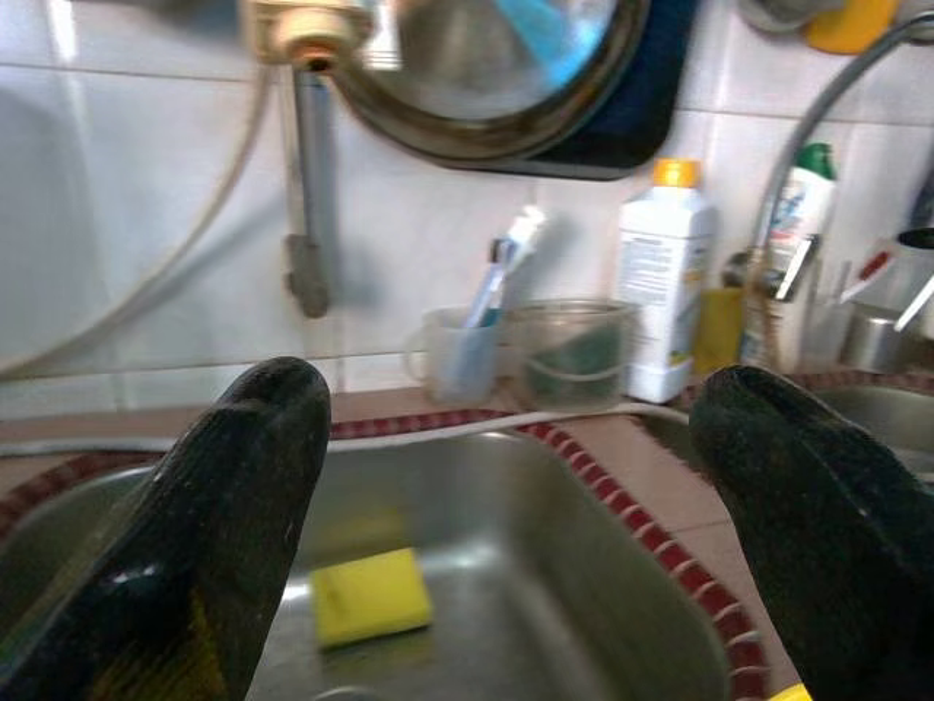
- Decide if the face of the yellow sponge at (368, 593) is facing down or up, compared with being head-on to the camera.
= up
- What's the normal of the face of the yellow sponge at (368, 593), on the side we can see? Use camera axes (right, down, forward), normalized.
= x=0.06, y=-0.81, z=-0.59
